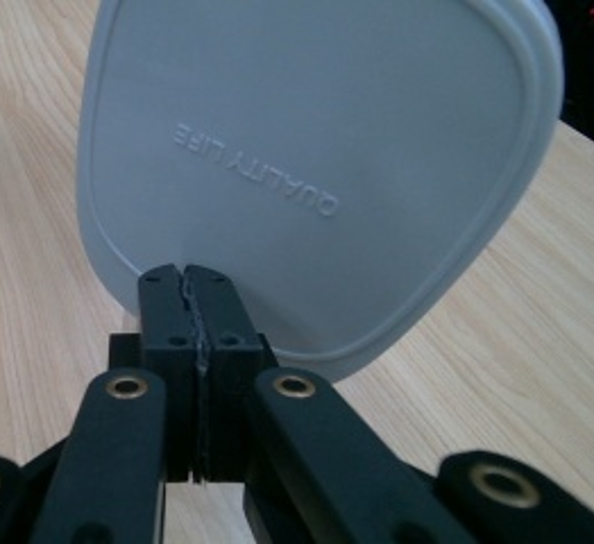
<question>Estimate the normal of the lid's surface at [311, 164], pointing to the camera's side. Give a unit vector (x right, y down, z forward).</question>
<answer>(-0.25, 0.37, -0.90)</answer>
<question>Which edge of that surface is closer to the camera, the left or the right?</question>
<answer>right</answer>
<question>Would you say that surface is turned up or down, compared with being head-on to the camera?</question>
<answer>down</answer>
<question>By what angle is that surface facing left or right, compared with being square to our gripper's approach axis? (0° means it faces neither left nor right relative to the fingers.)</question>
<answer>31° left</answer>
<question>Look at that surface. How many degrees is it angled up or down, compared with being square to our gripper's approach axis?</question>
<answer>8° down</answer>
